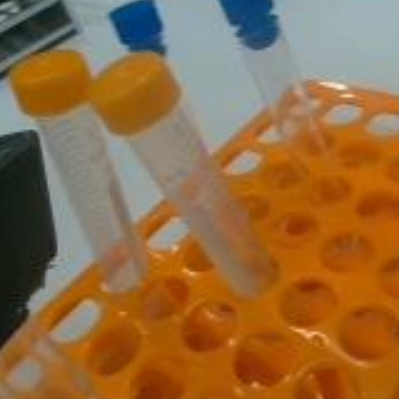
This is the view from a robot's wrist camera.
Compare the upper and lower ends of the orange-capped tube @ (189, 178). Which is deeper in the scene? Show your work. Ends: lower (262, 292); upper (115, 61)
Axis, upper to lower (right, down, forward): [0.42, 0.65, 0.64]
Result: the lower end
